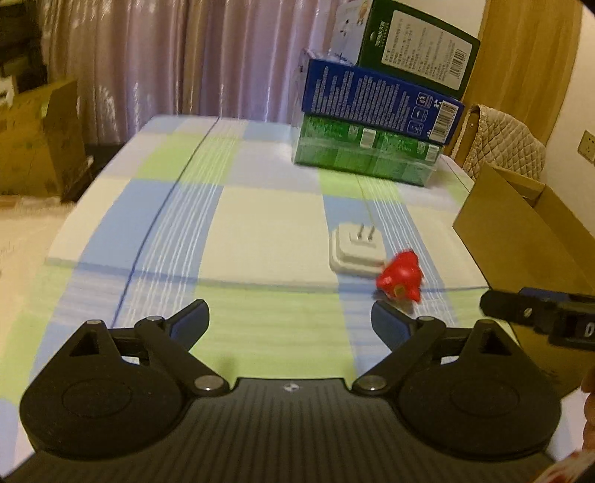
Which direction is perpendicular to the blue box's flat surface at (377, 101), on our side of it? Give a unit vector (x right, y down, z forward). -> (0.04, 0.70, -0.71)
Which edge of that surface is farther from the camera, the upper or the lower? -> Lower
